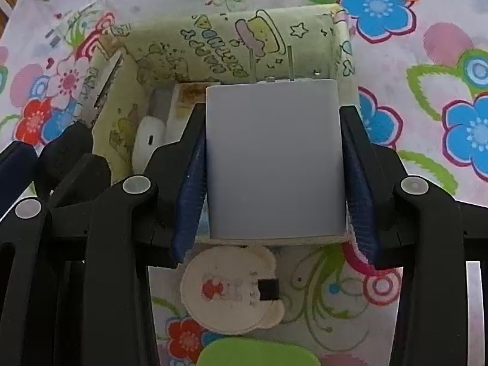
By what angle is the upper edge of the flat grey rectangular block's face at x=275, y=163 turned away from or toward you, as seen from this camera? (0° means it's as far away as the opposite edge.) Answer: 3 degrees away
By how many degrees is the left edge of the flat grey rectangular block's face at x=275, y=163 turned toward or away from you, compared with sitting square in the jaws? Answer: 7 degrees away
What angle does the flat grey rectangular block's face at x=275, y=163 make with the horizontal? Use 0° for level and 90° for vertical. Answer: 15 degrees
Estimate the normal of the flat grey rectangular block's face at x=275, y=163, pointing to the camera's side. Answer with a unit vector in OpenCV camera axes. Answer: x=-0.20, y=0.00, z=-0.98
